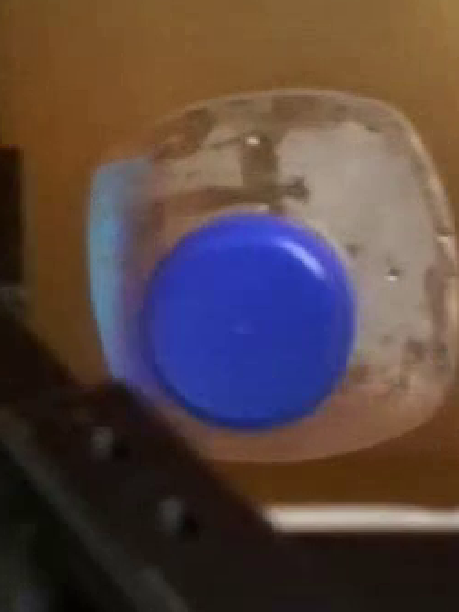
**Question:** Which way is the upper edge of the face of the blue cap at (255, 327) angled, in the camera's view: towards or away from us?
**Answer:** Towards us.

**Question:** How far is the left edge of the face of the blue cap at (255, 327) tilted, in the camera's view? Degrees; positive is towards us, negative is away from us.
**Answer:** -1

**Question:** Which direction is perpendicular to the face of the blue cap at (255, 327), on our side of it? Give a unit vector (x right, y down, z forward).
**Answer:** [-0.04, 0.20, -0.98]

